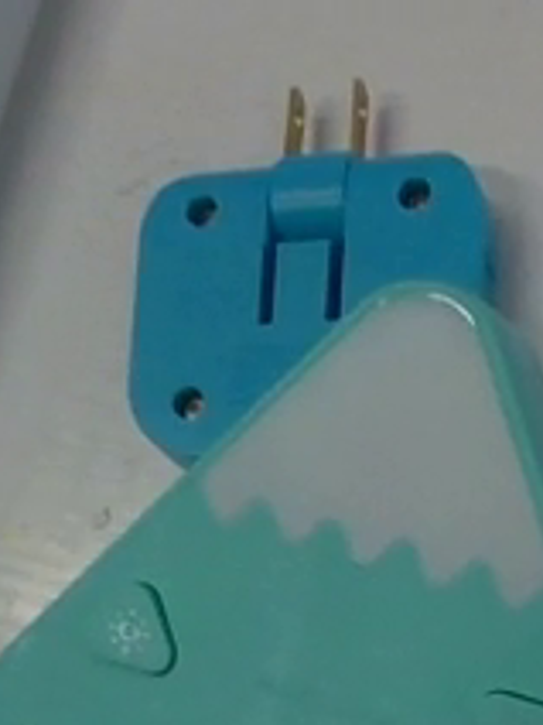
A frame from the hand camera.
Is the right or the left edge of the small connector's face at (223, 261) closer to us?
The right edge
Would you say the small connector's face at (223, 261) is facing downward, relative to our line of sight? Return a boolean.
False
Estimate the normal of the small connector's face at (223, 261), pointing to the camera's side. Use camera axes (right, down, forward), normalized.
[-0.34, -0.38, -0.86]
